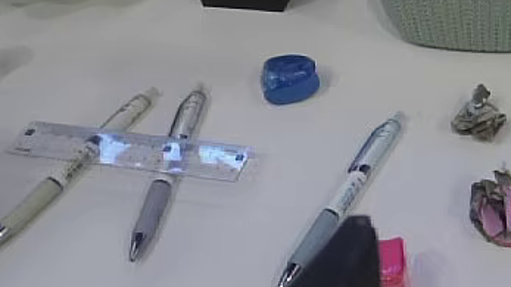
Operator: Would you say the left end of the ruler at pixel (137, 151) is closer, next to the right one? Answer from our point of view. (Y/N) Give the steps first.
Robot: Ends: left (11, 133); right (249, 166)
Axis, right to left (right, down, forward): (-0.89, -0.14, 0.44)
Result: N
